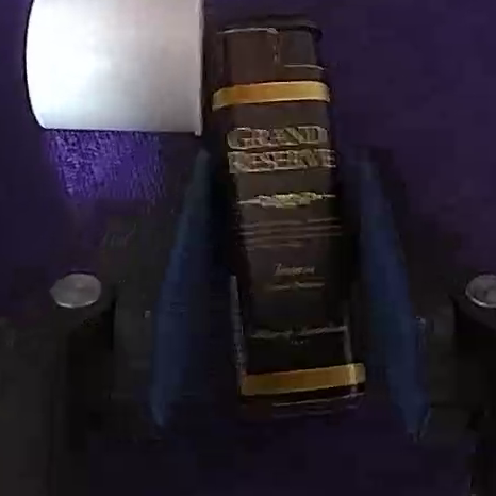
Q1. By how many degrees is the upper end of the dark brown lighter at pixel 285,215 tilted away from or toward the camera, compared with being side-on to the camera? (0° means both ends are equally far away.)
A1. 11° away from the camera

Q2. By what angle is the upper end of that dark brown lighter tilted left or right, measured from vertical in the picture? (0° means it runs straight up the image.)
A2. 7° left

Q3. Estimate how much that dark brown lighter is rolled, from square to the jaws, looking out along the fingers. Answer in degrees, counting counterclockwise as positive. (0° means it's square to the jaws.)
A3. 9

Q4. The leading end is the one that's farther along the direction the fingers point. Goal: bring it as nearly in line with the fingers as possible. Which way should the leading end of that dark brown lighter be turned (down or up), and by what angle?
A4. turn it 46° down

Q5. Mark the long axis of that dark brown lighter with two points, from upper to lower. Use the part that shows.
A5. 261,19 and 310,408

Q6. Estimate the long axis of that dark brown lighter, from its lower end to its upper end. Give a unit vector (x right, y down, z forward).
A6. (-0.10, -0.99, 0.14)

